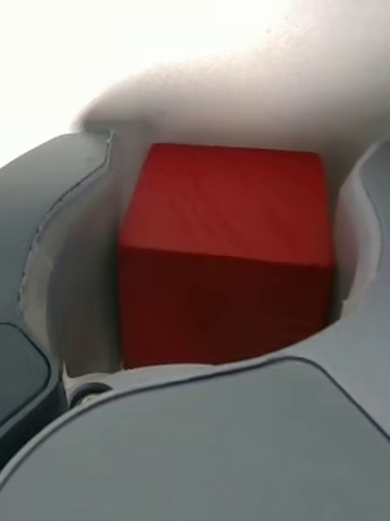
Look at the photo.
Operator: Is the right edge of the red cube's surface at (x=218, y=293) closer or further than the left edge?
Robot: Closer
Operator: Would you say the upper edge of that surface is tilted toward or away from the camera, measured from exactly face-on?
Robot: Toward the camera
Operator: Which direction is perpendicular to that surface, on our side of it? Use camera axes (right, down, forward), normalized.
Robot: (-0.15, 0.60, -0.78)
